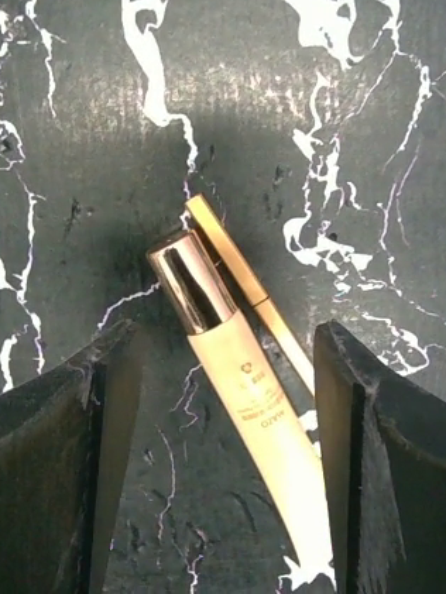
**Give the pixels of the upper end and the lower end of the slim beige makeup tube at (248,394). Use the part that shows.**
(167,238) and (338,565)

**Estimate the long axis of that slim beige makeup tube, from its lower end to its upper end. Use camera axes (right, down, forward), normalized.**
x=-0.44, y=-0.85, z=-0.28

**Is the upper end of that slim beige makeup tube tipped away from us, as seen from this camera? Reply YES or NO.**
NO

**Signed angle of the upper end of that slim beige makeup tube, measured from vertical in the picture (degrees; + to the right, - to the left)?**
-28

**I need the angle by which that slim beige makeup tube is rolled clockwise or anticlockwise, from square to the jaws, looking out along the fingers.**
anticlockwise by 29°

